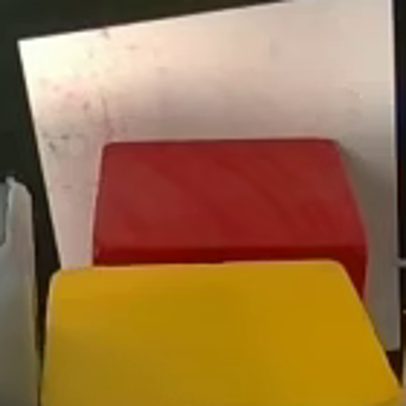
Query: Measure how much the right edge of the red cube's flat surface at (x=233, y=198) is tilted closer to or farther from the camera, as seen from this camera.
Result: farther by 4°
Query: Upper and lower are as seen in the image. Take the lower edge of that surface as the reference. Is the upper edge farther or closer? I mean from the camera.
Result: farther
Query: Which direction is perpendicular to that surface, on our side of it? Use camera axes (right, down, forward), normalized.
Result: x=0.01, y=-0.91, z=-0.42
